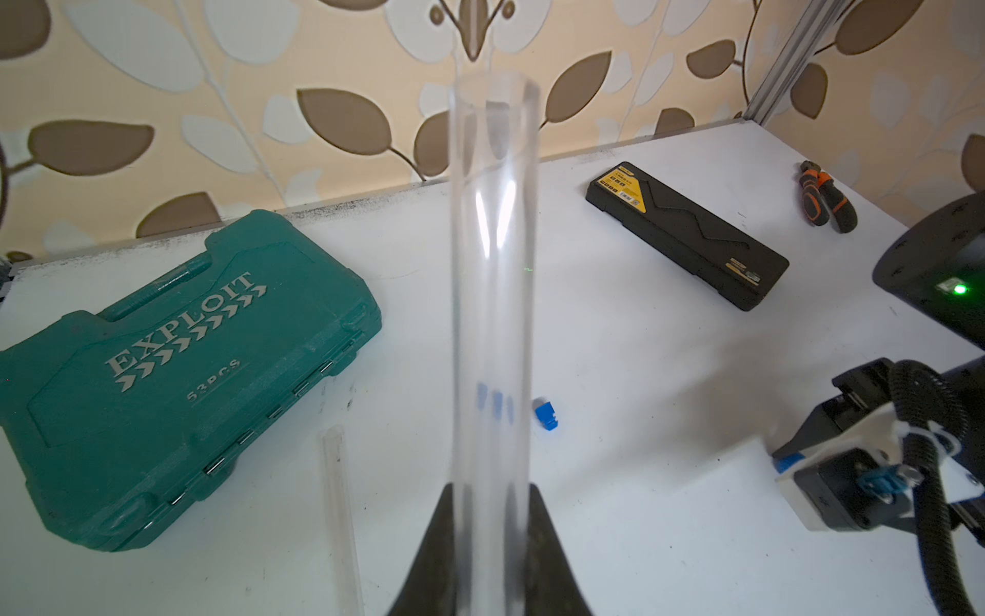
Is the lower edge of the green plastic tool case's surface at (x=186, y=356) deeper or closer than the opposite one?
Closer

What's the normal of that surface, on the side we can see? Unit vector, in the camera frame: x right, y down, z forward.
x=0.05, y=-0.59, z=-0.81

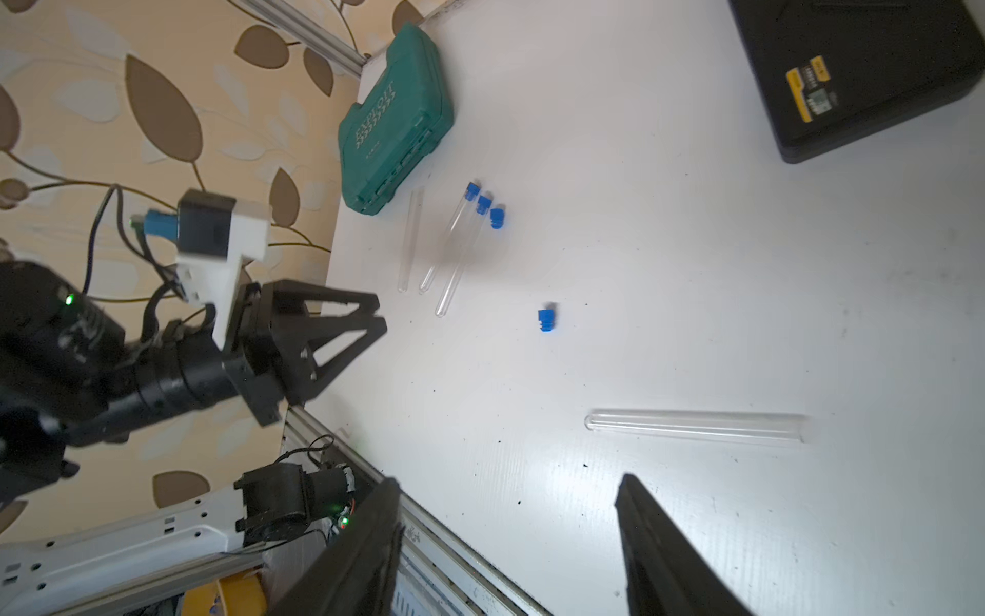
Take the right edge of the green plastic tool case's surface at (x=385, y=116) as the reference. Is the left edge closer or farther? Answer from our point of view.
Farther

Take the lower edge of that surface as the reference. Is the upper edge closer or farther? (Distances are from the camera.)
Farther

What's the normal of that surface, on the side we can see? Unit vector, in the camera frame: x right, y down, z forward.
x=-0.66, y=-0.12, z=-0.74

